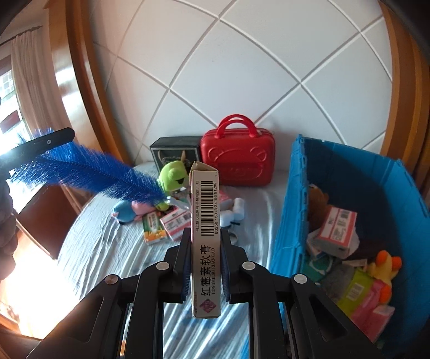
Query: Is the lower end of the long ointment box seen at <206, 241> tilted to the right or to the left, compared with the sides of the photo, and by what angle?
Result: To the right by 1°
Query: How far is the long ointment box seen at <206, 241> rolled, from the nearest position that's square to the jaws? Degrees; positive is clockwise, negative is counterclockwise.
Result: -1
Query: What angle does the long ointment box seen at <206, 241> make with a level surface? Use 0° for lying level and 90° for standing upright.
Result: 28°
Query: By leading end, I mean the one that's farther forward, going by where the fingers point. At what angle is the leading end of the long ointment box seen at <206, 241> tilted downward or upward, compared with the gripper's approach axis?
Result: Upward by 54°
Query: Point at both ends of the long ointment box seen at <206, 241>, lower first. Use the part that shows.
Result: <207, 318> and <205, 162>
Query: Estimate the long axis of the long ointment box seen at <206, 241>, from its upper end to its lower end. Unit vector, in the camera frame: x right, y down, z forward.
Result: x=0.03, y=0.91, z=-0.40
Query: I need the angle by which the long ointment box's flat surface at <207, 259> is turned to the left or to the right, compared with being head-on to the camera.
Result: 0°
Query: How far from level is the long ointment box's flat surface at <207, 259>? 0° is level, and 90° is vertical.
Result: 29°
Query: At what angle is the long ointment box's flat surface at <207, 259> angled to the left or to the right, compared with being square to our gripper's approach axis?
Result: 0°
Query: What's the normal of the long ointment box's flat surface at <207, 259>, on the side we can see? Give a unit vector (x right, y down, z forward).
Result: x=0.03, y=-0.42, z=-0.91
